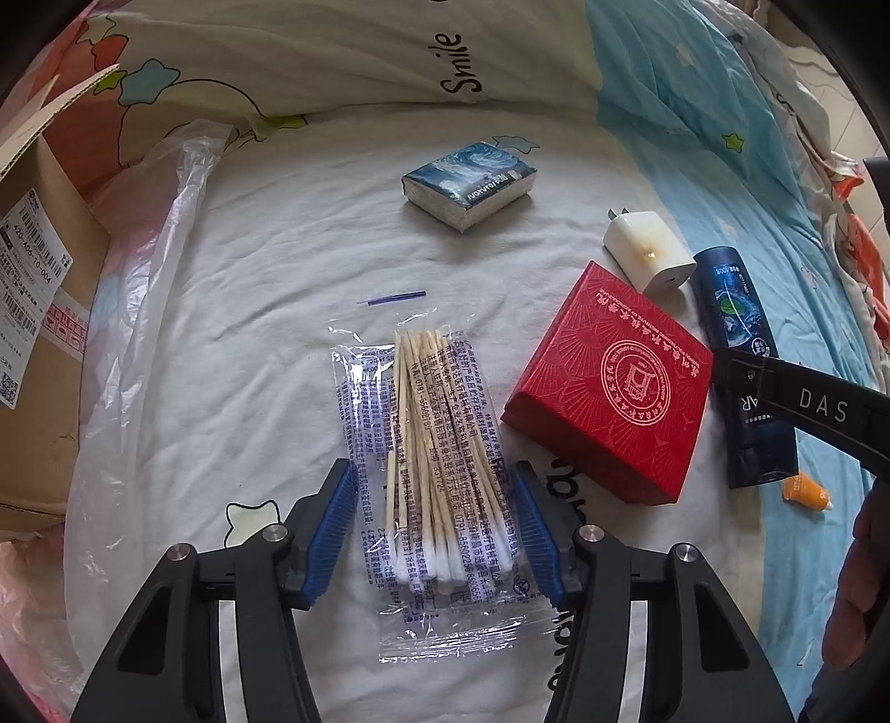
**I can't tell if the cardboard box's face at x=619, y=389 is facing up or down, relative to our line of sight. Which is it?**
up

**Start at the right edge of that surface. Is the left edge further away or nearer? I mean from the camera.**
nearer

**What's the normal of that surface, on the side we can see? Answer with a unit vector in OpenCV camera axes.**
(0.07, -0.41, -0.91)

